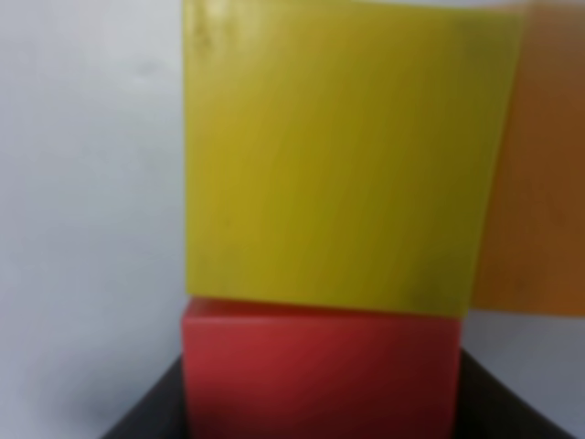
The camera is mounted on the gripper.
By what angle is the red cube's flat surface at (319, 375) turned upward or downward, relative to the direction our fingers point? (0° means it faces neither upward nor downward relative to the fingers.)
6 degrees upward
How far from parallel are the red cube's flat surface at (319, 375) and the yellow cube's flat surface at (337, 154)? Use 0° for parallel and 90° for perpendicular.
2 degrees
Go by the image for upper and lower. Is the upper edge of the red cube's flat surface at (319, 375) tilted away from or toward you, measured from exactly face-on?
Toward me
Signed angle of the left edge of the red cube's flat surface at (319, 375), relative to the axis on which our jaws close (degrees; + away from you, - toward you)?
0
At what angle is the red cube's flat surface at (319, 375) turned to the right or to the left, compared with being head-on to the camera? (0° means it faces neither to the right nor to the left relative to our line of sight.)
3 degrees to the right
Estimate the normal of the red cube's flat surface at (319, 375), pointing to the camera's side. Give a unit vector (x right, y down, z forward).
x=0.00, y=0.28, z=-0.96
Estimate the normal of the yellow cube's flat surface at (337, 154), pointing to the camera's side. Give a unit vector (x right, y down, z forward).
x=0.01, y=0.31, z=-0.95
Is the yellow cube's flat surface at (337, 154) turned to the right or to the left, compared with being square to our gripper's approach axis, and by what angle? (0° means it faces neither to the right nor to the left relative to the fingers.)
0 degrees
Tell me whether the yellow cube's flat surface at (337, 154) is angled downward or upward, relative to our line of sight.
Downward
